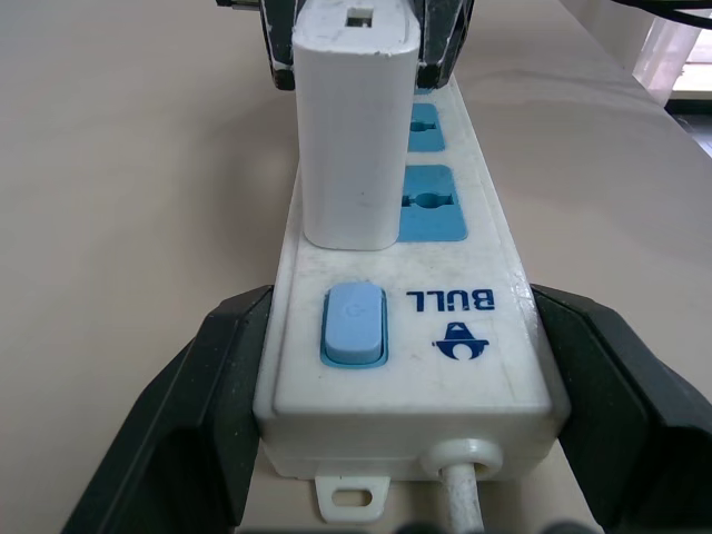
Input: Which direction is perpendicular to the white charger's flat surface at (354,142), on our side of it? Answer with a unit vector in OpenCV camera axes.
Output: [-0.07, 0.73, -0.68]
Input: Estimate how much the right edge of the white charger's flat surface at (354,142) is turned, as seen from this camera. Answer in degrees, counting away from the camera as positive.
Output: -5
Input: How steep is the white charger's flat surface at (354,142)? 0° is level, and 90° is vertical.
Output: 90 degrees
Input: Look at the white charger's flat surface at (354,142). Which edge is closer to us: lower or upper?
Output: Upper
